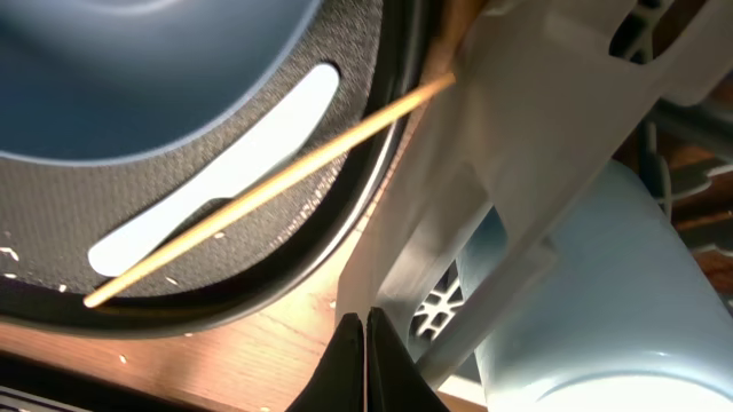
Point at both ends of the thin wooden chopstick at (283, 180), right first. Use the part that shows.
(453, 74) and (84, 304)

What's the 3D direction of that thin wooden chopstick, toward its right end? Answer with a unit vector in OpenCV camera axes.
x=0.81, y=-0.41, z=-0.42

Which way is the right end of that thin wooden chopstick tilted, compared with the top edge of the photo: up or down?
up

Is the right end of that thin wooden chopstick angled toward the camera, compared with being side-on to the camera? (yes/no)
yes

